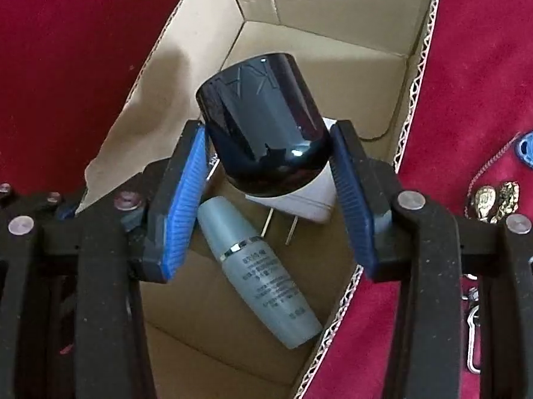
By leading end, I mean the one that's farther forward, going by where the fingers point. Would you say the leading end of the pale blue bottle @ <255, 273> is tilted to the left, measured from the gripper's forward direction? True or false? true
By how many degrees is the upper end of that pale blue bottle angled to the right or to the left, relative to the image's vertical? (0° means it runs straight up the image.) 35° left
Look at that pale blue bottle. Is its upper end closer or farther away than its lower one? farther away
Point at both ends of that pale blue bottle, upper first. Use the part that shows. <208, 200> and <307, 342>
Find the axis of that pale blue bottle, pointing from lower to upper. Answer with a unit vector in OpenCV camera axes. (-0.54, -0.78, 0.32)
